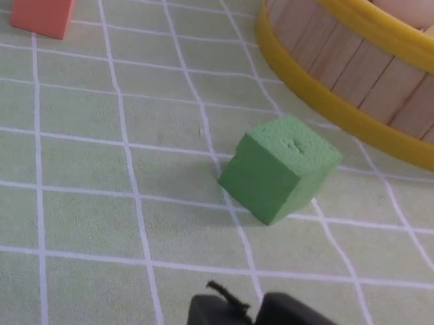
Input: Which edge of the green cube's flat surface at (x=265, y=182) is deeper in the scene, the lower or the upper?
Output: Lower
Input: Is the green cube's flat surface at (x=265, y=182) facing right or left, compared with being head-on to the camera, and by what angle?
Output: Left by 34 degrees
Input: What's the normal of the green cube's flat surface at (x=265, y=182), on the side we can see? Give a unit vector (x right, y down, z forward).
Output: x=-0.59, y=0.26, z=-0.76
